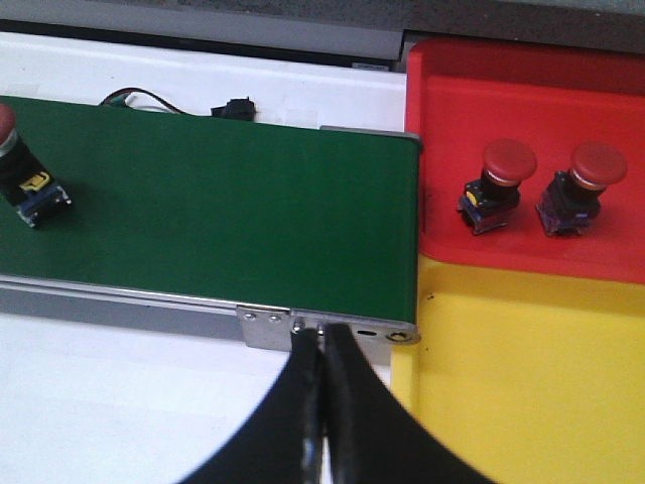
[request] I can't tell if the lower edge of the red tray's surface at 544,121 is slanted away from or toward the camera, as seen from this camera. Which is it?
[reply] Toward
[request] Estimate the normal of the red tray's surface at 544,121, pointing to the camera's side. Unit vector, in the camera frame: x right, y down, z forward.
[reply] [0.03, -0.53, -0.85]
